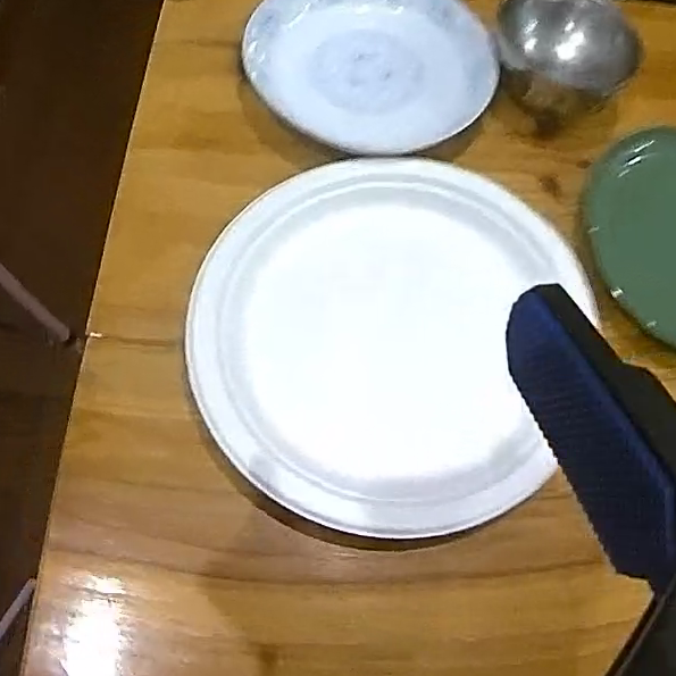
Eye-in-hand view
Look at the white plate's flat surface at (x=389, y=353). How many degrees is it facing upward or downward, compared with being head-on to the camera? upward by 21°
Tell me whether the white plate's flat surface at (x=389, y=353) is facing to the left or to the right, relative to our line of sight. to the right
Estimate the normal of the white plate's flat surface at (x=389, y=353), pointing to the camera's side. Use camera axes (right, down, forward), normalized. [0.12, -0.38, -0.92]
